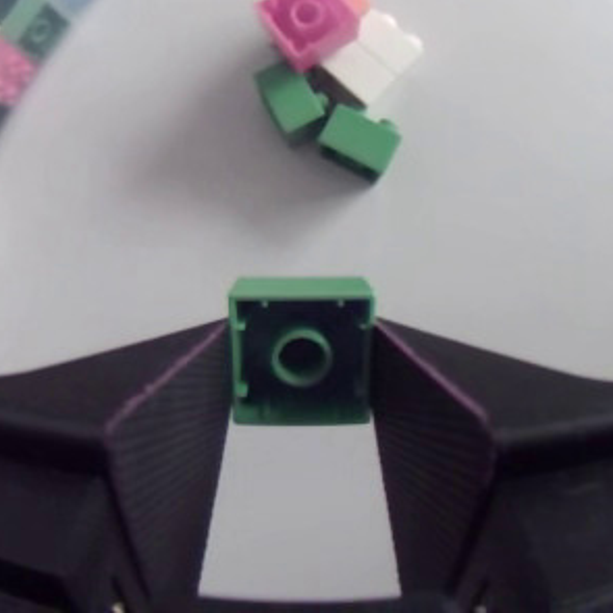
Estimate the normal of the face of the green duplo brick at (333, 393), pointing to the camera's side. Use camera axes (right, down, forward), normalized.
x=-0.02, y=0.29, z=-0.96
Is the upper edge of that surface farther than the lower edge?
no
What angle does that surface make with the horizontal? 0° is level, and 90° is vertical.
11°
